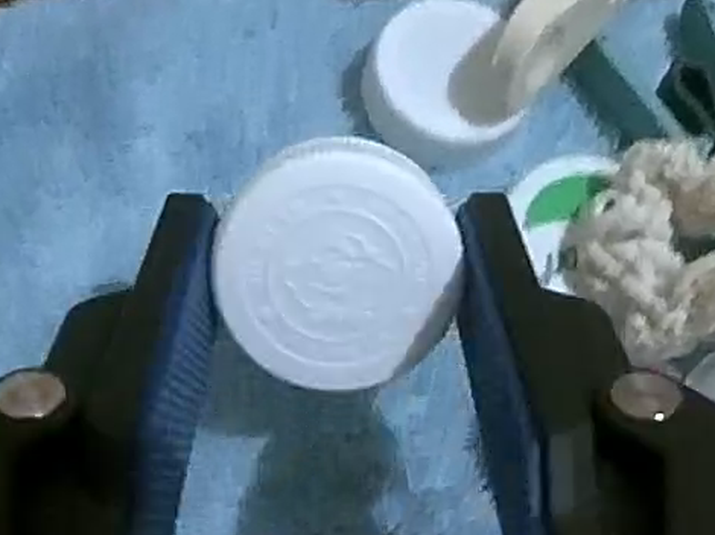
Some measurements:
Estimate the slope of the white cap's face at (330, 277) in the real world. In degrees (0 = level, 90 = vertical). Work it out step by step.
Normal (right, down, forward): x=0.03, y=0.16, z=-0.99
Up: x=0.08, y=-0.34, z=-0.94
Result: 29°
